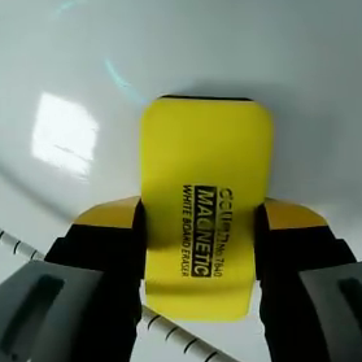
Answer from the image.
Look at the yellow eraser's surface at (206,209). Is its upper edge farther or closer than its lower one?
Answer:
closer
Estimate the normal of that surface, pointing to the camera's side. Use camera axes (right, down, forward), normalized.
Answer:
[-0.05, 0.24, -0.97]
